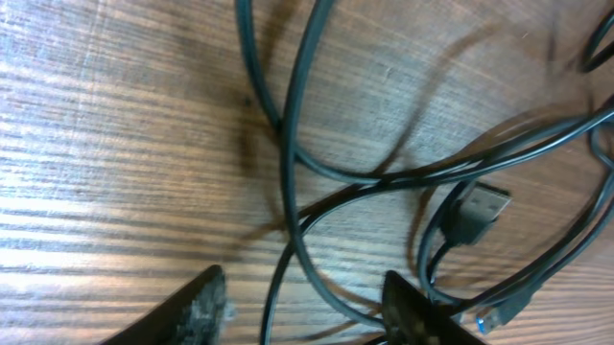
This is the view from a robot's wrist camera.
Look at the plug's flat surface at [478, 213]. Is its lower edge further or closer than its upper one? Further
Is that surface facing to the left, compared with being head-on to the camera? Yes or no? No
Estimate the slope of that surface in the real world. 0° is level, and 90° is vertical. 3°
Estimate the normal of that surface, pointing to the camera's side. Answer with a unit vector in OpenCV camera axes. x=0.37, y=0.35, z=-0.86
